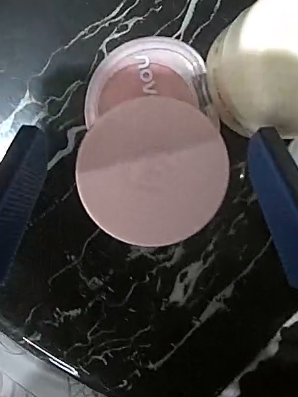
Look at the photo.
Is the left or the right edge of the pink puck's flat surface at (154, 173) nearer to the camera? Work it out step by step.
Normal (right, down, forward): (0.17, 0.17, -0.97)
Result: The left edge
